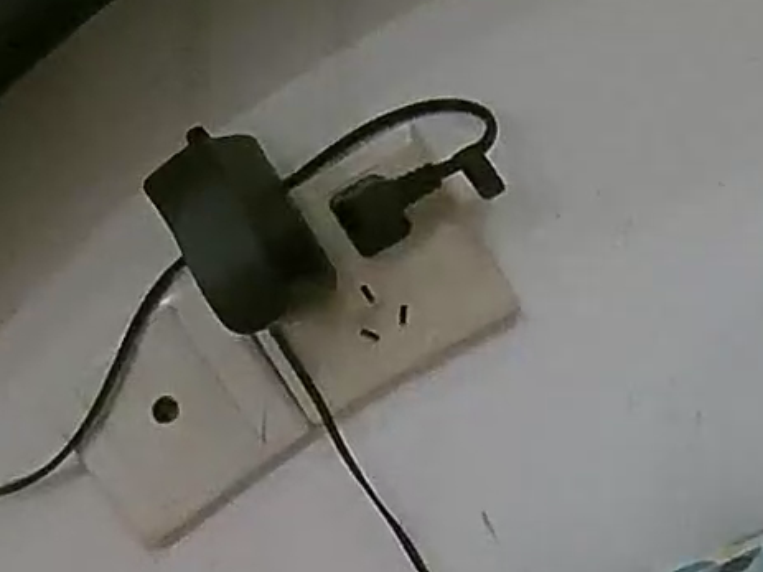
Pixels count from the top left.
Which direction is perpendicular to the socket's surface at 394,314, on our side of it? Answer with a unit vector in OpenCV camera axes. (-0.15, 0.08, -0.98)
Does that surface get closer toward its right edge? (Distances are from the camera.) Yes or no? Yes.
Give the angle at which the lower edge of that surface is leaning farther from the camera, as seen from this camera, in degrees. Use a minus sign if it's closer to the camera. 6
